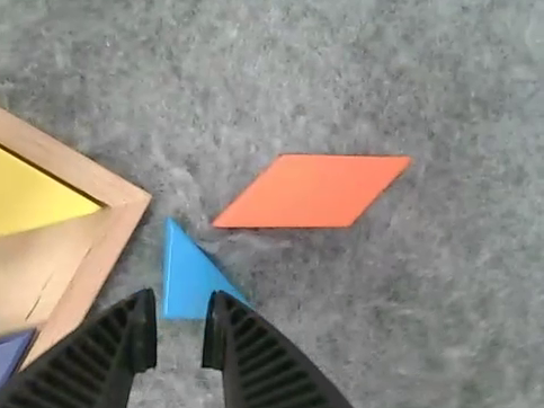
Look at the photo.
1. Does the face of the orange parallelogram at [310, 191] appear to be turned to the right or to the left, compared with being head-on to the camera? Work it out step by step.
Normal (right, down, forward): (0.28, -0.01, -0.96)
Result: to the right
